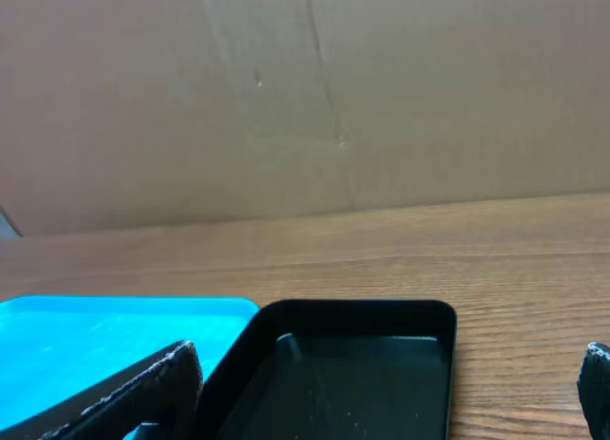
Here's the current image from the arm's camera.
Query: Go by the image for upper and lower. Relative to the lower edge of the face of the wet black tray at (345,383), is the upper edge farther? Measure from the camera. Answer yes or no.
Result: Yes
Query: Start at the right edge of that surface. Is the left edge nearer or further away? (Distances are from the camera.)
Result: Further away
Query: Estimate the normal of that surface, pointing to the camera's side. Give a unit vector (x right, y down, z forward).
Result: x=-0.24, y=-0.89, z=-0.38
